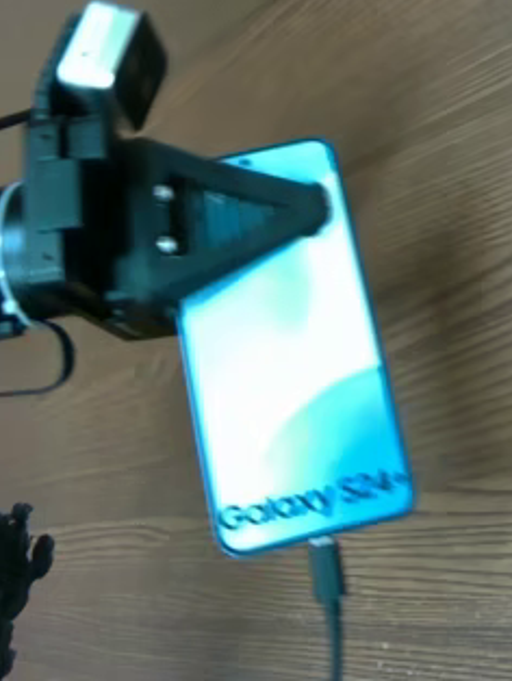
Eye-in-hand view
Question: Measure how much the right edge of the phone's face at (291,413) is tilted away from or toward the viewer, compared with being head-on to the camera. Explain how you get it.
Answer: Normal (right, down, forward): (-0.18, -0.18, -0.97)
Result: 8 degrees toward the viewer

